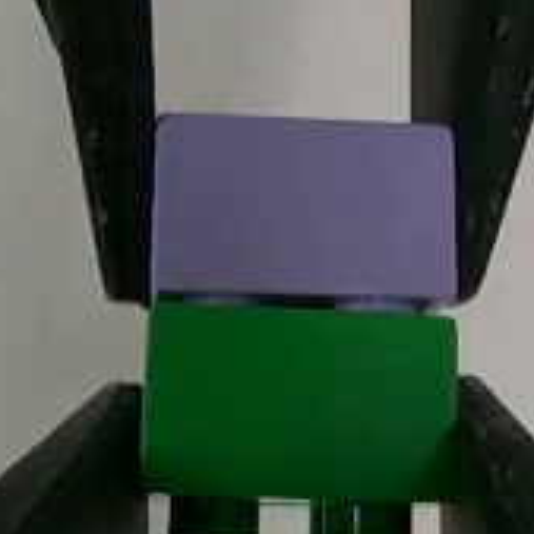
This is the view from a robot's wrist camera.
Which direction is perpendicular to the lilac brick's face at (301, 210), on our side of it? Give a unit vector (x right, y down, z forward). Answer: [0.08, -0.15, -0.99]
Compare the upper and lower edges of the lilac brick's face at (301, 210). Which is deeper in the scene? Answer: Upper.
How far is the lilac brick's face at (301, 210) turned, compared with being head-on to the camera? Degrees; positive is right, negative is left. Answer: 6
